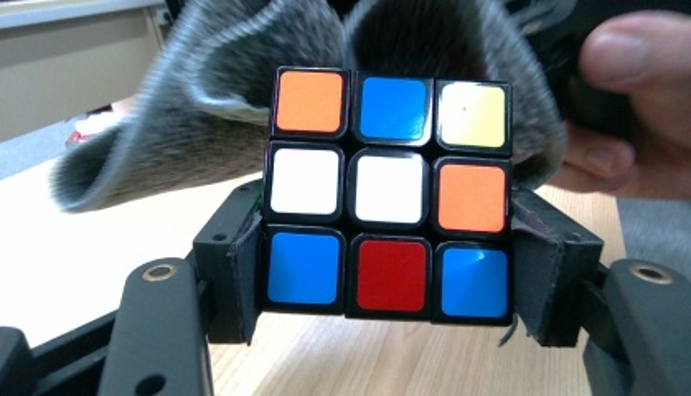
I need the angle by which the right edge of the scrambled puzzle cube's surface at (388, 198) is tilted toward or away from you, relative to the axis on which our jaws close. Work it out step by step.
Normal (right, down, forward): [-0.02, -0.05, -1.00]
Line between the fingertips: [1.00, 0.00, 0.01]
Result: Toward by 2 degrees.
